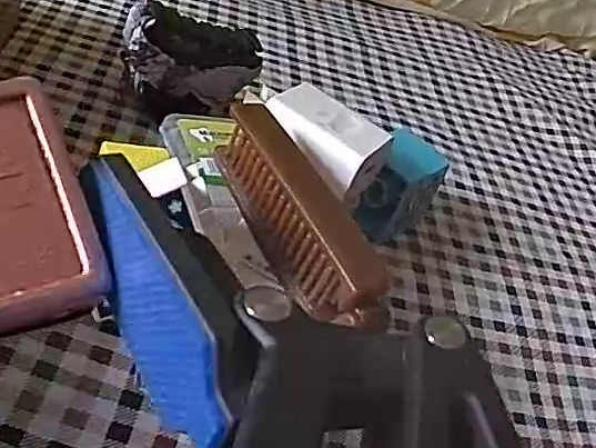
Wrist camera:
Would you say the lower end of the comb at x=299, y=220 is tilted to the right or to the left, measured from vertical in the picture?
Right

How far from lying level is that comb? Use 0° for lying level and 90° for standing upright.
0°

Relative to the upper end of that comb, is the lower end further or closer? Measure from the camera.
Closer

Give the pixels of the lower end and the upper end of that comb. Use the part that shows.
x=366, y=331 and x=225, y=110

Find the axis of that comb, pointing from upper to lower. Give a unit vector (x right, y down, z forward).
x=0.48, y=0.68, z=-0.56

